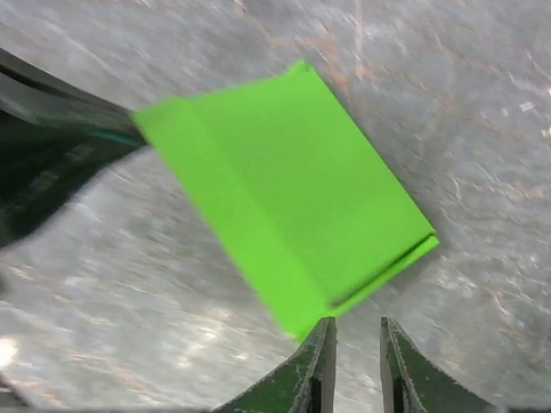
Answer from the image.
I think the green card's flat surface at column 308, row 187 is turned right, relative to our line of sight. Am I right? Yes.
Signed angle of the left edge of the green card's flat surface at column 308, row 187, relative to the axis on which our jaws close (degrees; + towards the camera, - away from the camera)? 27
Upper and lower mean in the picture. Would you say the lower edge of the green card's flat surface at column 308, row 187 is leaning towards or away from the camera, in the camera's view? Towards.
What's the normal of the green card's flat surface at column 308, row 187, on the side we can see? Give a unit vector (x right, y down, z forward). [0.31, -0.52, -0.80]
